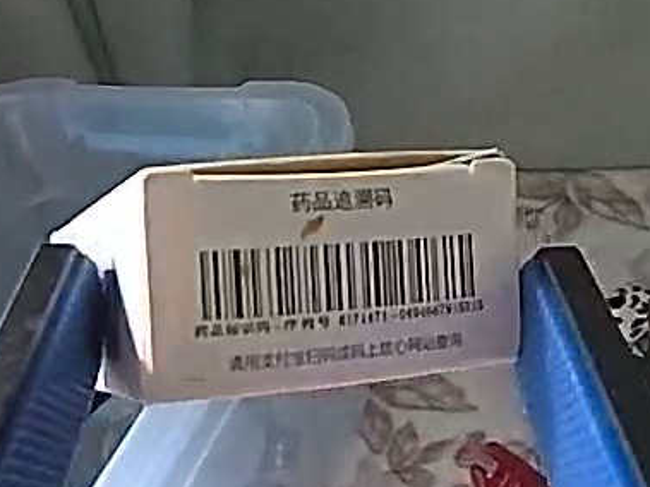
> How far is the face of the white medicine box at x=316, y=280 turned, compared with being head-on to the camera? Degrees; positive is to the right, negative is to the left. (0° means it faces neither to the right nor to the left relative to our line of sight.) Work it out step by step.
Normal (right, down, forward): [0.30, 0.14, -0.94]
Result: 18
